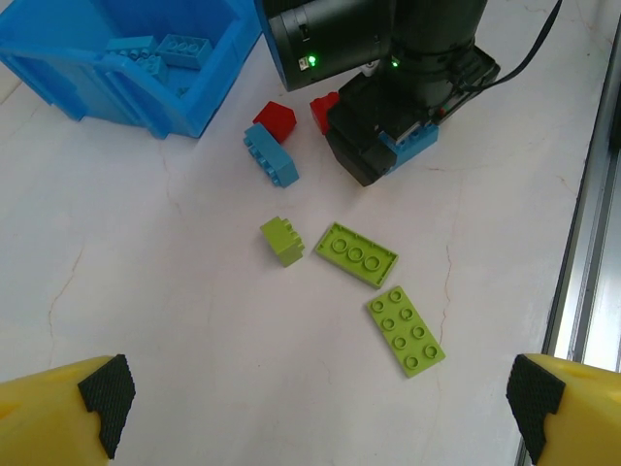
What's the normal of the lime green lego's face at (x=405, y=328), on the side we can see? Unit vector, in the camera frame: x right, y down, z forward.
(-0.22, -0.41, -0.88)
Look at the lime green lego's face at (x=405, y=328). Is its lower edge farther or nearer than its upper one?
nearer
